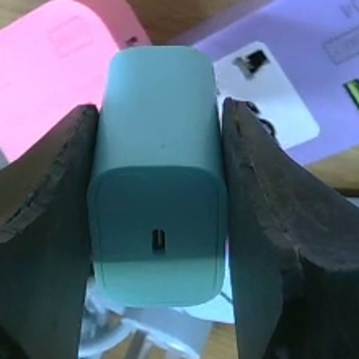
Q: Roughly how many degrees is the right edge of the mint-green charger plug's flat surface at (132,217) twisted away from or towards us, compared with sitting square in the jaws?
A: 0°.
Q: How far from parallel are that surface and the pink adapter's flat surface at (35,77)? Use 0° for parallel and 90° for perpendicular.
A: 22°.
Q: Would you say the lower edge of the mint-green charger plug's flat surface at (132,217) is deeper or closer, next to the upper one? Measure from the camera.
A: Deeper.
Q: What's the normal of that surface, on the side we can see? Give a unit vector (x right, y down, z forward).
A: x=0.00, y=0.61, z=-0.79
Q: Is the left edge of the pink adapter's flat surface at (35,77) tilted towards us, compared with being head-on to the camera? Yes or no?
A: No.
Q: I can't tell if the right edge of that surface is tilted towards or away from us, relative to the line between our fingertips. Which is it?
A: Towards.
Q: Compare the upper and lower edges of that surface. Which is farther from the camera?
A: Lower.
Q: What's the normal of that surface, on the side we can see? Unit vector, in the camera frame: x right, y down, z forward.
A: x=-0.36, y=0.46, z=-0.81
